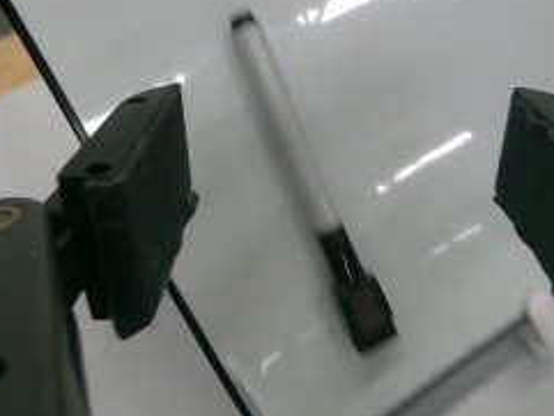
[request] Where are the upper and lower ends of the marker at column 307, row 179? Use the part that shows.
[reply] column 237, row 14 and column 378, row 345
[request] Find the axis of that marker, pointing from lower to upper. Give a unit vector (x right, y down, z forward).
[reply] (-0.40, -0.91, -0.13)
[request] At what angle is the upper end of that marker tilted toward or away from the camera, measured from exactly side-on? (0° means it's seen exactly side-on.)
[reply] toward by 6°
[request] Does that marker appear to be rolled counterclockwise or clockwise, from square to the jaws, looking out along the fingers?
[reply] counterclockwise
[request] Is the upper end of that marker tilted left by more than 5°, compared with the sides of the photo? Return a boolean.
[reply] true
